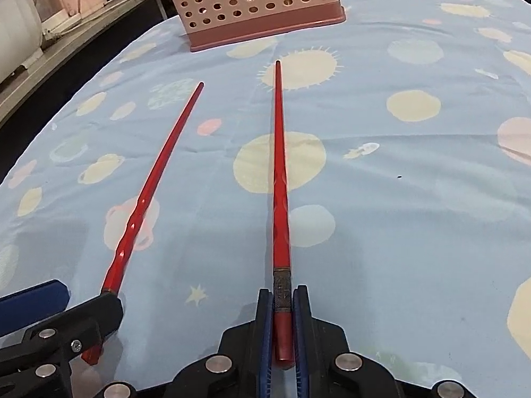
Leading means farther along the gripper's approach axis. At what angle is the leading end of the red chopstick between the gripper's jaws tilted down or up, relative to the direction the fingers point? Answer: 34° up
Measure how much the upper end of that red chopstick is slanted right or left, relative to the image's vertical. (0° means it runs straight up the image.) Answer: 1° left
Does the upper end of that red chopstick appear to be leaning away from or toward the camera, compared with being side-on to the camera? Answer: Away from the camera
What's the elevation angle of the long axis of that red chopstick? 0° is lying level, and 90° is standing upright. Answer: 2°
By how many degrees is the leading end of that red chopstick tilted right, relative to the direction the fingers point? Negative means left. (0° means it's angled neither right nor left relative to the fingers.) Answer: -2
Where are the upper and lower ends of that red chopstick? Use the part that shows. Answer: <277, 60> and <284, 368>
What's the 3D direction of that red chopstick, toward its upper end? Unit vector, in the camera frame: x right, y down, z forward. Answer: [0.01, -0.72, 0.70]
